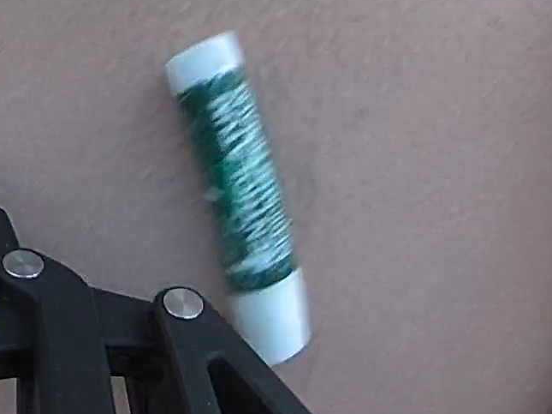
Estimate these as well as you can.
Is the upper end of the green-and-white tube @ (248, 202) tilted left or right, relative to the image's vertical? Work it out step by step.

Ends: upper (202, 41); lower (271, 365)
Result: left

